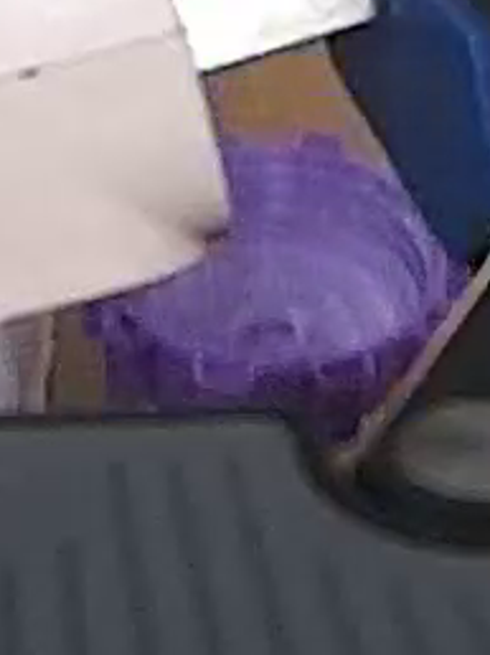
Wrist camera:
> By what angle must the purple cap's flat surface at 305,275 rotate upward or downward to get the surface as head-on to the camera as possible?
Turn it 35° downward.
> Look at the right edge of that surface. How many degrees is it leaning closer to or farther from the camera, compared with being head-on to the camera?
3° farther from the camera.
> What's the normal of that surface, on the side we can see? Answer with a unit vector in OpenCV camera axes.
[0.02, -0.54, -0.84]
